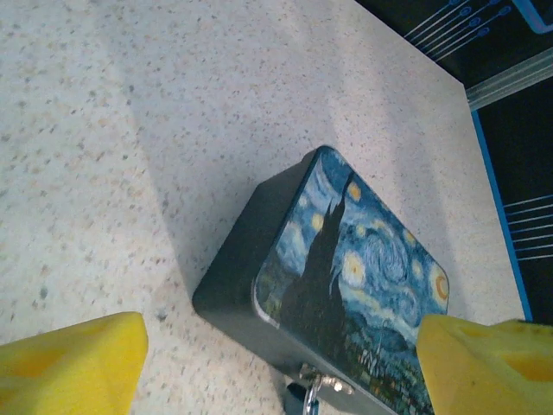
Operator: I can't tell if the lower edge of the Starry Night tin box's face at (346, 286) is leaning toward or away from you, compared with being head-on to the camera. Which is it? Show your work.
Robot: Normal (right, down, forward): (0.62, -0.26, -0.75)
Result: toward me
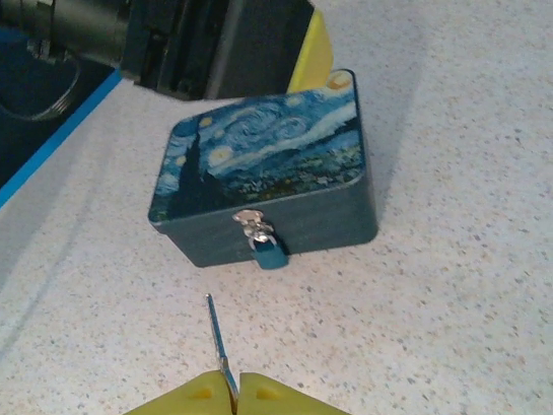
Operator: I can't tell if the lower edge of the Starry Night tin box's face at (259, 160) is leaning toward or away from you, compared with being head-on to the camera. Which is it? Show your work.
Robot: Normal (right, down, forward): (-0.33, -0.60, -0.73)
Result: toward me
